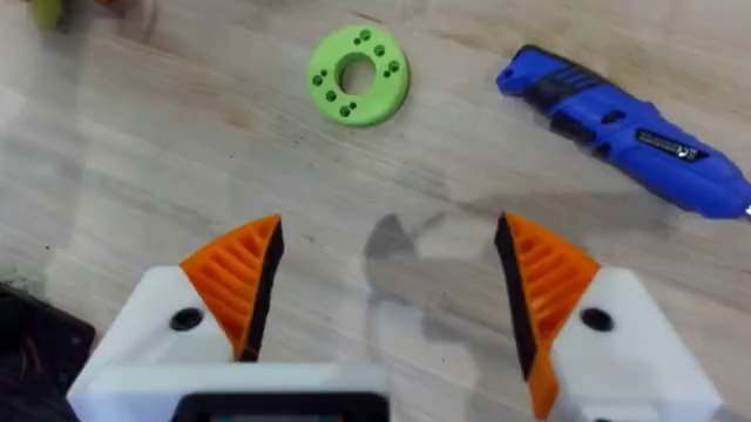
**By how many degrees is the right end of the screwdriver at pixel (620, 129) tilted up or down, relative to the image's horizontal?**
34 degrees down

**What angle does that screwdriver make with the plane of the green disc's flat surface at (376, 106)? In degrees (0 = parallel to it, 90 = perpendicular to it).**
7 degrees

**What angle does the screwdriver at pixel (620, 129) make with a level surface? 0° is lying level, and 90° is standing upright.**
7 degrees

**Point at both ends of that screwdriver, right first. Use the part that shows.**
(750, 217) and (511, 56)

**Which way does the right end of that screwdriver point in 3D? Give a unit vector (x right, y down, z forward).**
x=0.72, y=0.64, z=-0.27

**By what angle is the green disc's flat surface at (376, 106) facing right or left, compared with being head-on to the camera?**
11 degrees left

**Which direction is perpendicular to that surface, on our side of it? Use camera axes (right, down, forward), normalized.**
x=-0.19, y=-0.01, z=-0.98

